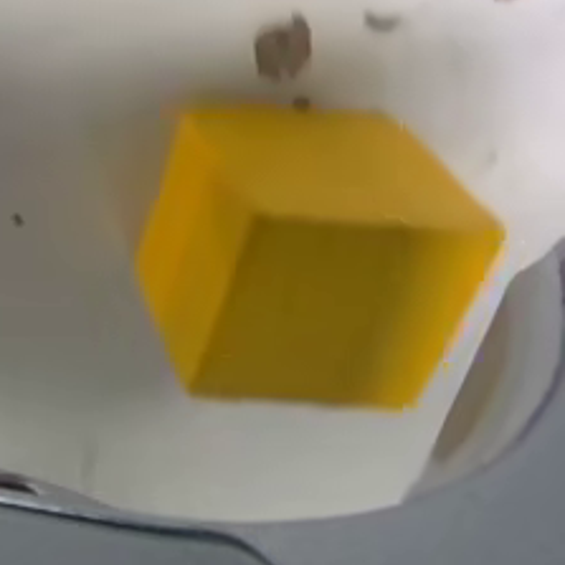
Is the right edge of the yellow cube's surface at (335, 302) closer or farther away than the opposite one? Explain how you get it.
Normal (right, down, forward): [0.30, 0.58, -0.75]
Result: Farther away
